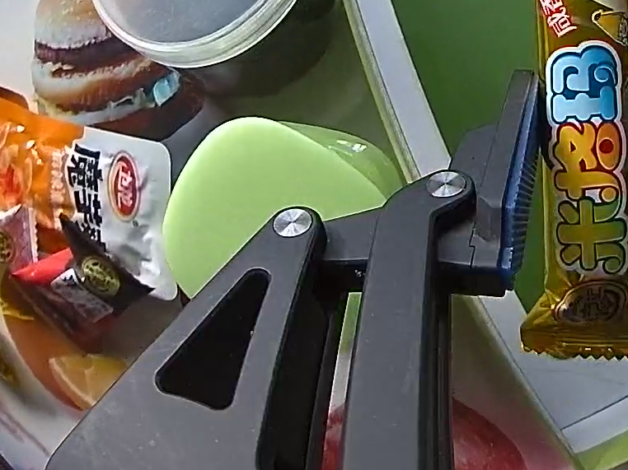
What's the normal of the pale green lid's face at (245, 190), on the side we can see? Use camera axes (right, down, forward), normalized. [-0.11, 0.17, -0.98]
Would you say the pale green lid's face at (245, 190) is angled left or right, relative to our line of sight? Left.
